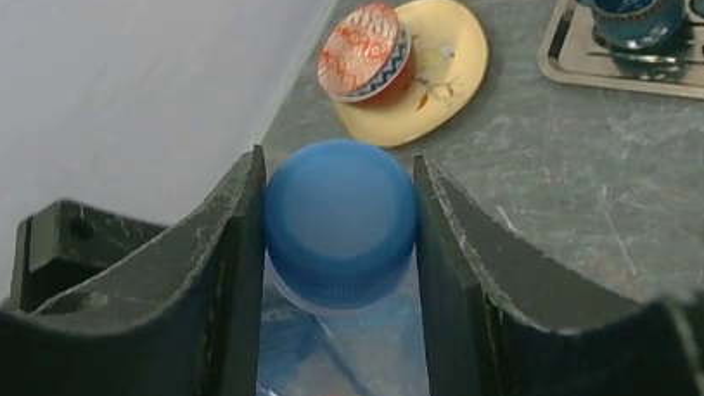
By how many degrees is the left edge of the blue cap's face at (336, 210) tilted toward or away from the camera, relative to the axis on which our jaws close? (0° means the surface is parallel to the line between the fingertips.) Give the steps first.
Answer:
Normal (right, down, forward): x=-0.01, y=-0.41, z=-0.91
Line between the fingertips: x=1.00, y=-0.01, z=0.00
Result: 0°.
